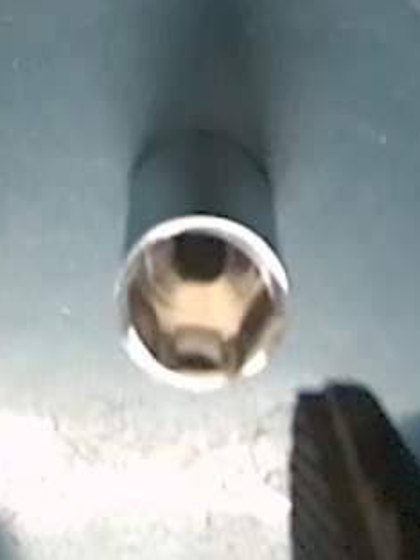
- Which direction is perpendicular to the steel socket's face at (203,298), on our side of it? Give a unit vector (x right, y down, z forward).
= [-0.14, 0.33, -0.93]
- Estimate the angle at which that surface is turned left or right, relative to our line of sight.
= Left by 9 deg.
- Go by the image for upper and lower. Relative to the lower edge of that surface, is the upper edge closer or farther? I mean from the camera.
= Closer.
